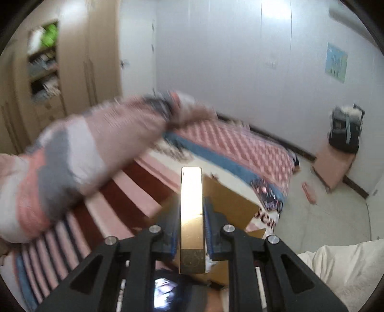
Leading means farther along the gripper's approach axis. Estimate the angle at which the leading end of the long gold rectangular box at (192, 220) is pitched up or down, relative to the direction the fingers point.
up by 38°
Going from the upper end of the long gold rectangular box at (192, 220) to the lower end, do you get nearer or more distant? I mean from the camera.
nearer
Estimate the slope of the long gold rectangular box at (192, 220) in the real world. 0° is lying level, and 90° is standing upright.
14°
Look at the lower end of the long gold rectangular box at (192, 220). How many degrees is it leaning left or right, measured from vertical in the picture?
0°
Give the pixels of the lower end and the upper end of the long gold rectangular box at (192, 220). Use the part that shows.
(192, 273) and (192, 166)
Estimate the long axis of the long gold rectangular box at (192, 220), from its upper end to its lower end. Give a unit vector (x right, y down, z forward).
x=0.00, y=0.78, z=-0.63
